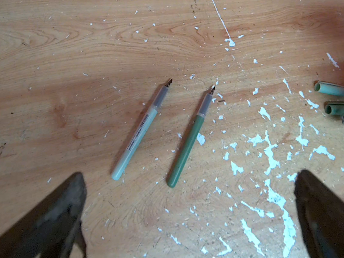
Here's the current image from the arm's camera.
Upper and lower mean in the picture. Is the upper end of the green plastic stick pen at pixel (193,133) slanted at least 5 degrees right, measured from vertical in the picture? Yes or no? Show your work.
Ends: upper (213,86); lower (170,187)
Result: Yes

